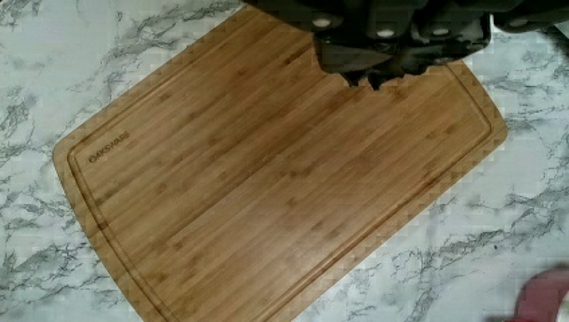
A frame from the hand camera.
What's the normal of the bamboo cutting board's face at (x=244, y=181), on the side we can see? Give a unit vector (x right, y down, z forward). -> [-0.06, -0.20, -0.98]
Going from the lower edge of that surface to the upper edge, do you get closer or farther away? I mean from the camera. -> Farther away.
